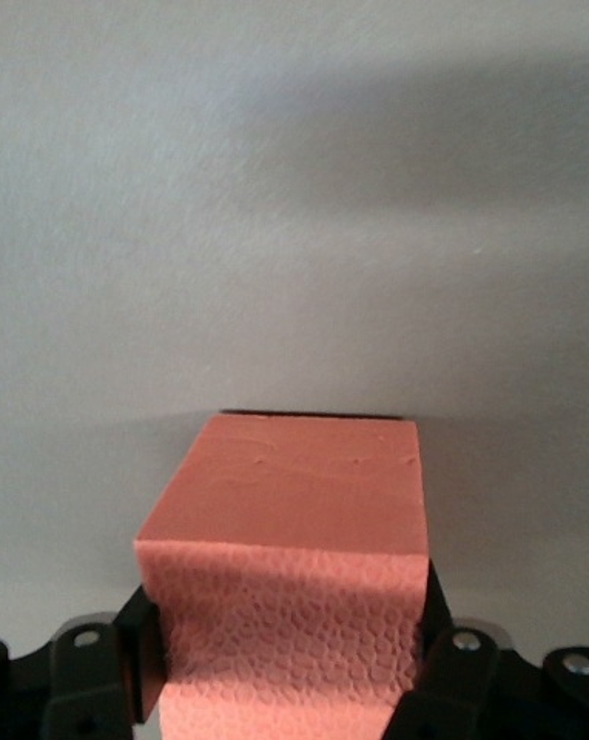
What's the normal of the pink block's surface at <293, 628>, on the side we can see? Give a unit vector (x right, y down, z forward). (-0.12, 0.33, -0.93)
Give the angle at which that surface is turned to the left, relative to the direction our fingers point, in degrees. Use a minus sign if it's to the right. 4
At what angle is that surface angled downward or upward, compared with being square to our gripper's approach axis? 15 deg downward
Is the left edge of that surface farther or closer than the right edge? Farther
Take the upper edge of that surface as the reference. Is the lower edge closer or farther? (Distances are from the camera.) Farther
